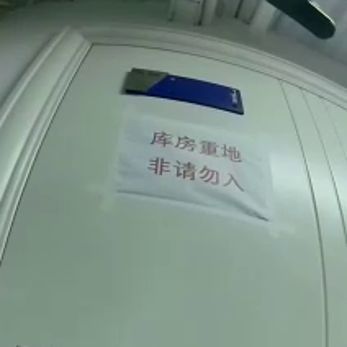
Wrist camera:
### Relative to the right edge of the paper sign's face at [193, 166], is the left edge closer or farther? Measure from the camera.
Closer

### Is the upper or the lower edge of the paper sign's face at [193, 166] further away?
Upper

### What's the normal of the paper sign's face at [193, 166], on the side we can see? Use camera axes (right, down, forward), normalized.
(0.18, -0.67, -0.72)

